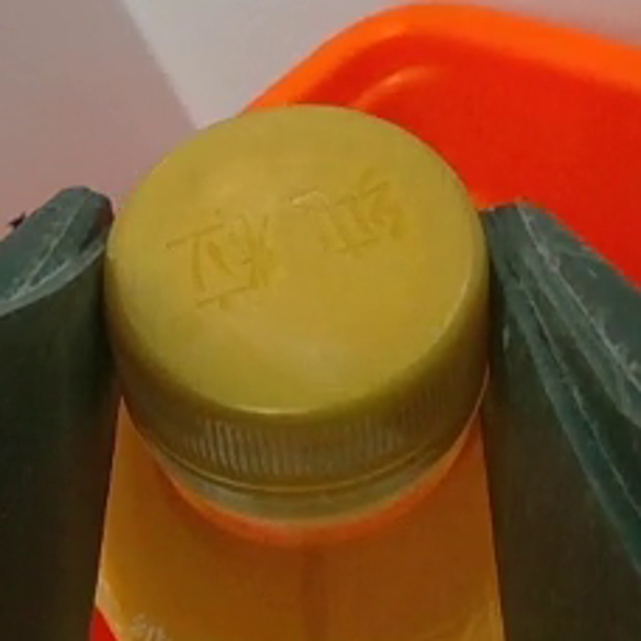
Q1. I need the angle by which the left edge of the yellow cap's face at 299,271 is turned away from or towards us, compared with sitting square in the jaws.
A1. Away by 4 deg

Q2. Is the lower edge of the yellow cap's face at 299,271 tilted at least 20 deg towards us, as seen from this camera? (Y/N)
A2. Y

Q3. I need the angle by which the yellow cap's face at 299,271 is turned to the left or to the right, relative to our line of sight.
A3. Left by 6 deg

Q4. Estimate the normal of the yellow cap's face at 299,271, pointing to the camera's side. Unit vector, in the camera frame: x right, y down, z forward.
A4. (-0.07, -0.48, -0.87)

